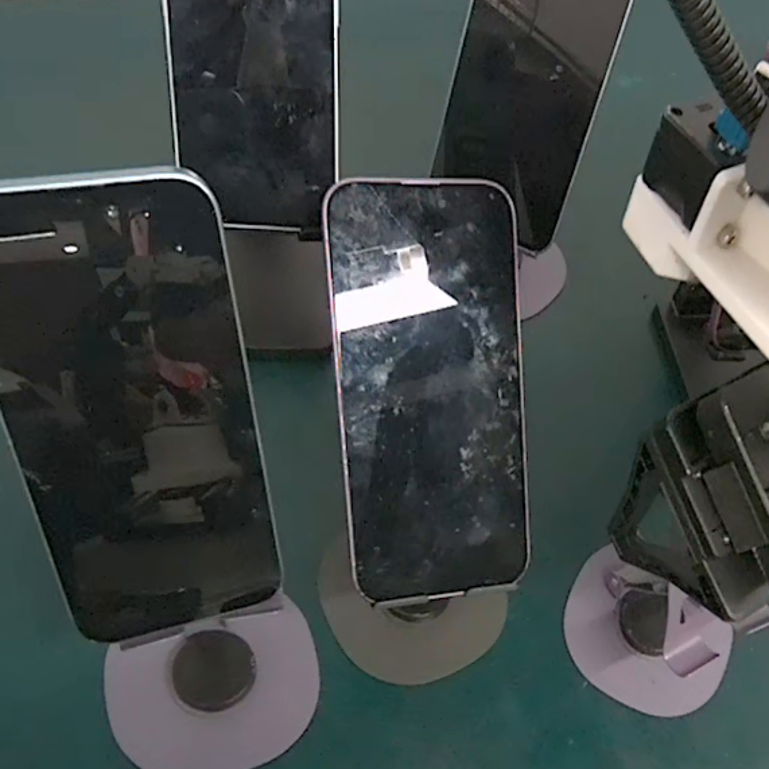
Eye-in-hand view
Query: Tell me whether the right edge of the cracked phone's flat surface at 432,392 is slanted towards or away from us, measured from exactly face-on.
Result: Away from us.
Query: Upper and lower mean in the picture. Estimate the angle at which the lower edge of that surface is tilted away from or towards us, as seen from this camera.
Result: 3 deg away from us.
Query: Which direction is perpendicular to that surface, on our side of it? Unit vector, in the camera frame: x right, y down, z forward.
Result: x=0.15, y=0.04, z=-0.99
